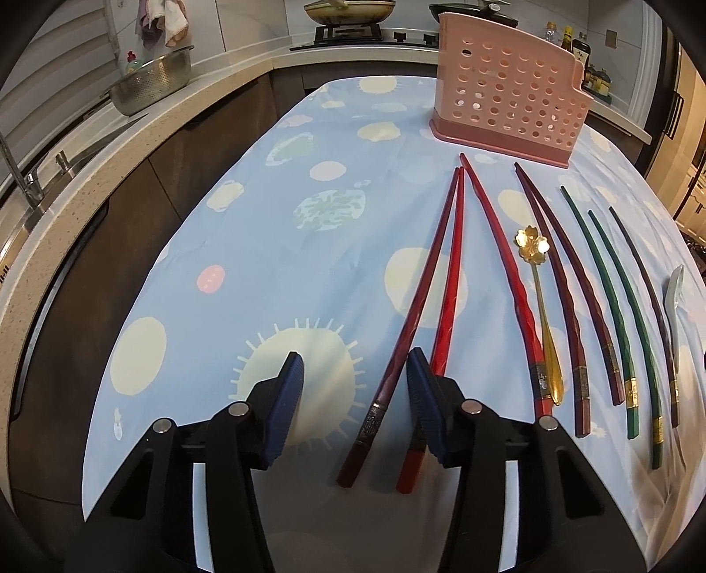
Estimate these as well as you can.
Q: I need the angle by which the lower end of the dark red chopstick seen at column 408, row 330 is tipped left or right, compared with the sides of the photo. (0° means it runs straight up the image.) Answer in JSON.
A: {"direction": "left", "degrees": 20}
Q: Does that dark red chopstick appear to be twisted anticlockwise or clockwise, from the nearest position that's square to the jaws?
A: clockwise
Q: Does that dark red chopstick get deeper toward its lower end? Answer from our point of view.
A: no
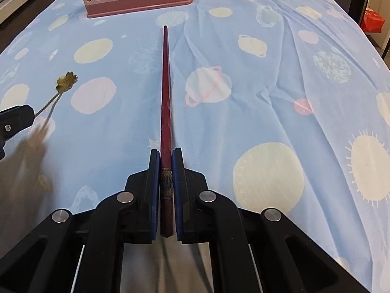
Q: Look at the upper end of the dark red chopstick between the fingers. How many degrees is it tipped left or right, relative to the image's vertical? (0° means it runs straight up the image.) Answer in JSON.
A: {"direction": "none", "degrees": 0}
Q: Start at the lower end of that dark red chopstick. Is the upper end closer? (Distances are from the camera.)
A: no
